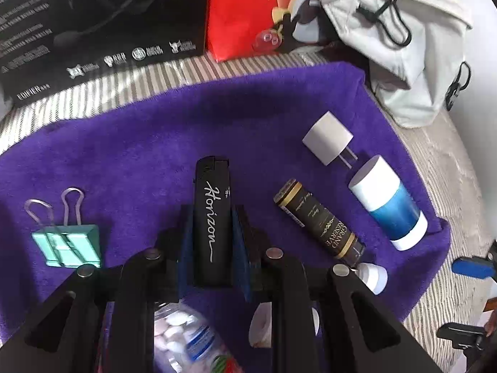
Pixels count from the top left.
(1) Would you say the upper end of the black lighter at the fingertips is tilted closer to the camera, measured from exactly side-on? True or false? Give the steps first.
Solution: Ends: upper (x=211, y=156); lower (x=215, y=286)
Axis, lower to upper (right, down, forward): (-0.09, -0.94, 0.33)
Result: false
